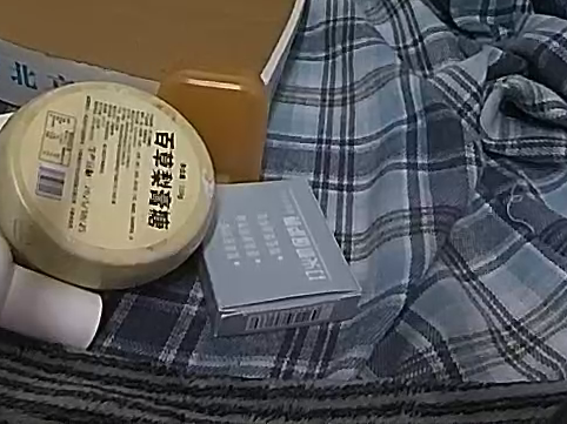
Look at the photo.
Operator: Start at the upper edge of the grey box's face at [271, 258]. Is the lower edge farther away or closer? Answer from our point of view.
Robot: closer
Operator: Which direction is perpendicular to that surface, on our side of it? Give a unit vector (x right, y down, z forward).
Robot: (0.10, -0.70, -0.71)
